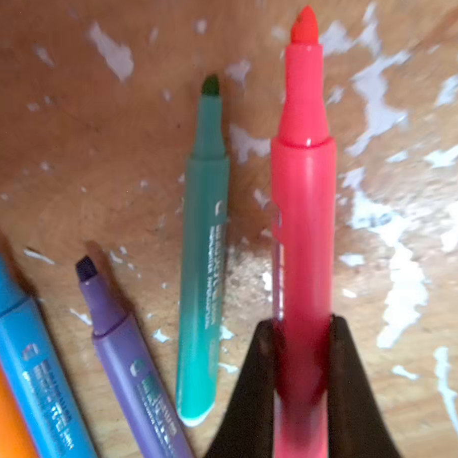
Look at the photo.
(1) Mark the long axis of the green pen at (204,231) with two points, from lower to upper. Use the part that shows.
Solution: (194,426) and (212,75)
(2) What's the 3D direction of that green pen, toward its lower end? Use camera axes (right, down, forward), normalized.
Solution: (-0.05, 0.92, 0.39)
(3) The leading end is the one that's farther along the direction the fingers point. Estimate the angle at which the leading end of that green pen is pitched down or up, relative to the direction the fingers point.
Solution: Up by 73°.
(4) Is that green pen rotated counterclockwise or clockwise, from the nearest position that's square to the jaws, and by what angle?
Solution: Clockwise by 6°.
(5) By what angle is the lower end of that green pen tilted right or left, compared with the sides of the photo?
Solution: Left by 3°.
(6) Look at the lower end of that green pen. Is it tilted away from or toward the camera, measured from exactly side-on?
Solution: Away.
